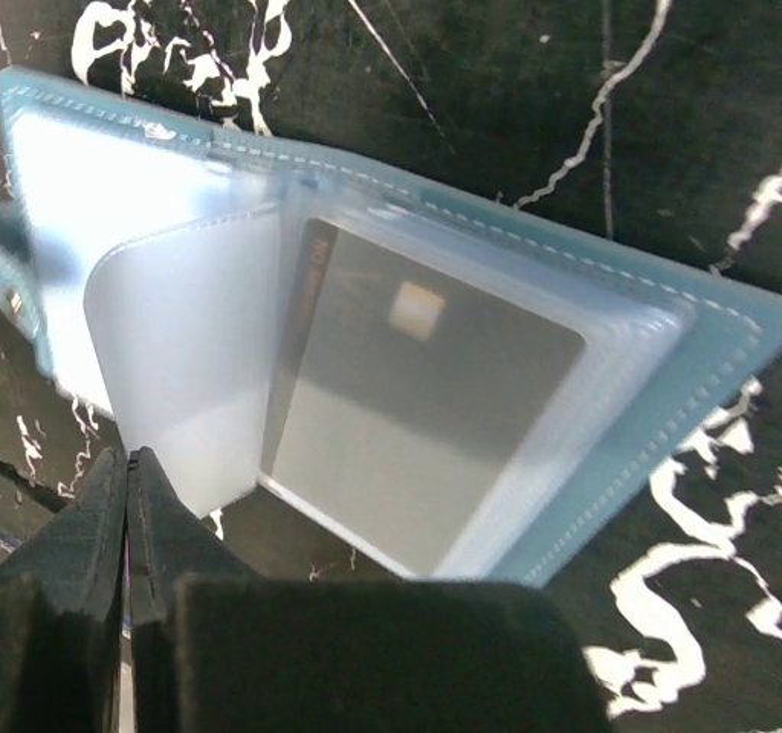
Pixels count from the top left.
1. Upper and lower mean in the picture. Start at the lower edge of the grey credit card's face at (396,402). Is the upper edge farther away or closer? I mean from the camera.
Closer.
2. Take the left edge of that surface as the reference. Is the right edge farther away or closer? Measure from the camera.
Closer.
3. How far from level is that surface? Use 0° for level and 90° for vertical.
3 deg.
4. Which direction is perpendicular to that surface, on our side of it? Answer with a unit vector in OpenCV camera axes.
[-0.38, 0.55, -0.74]
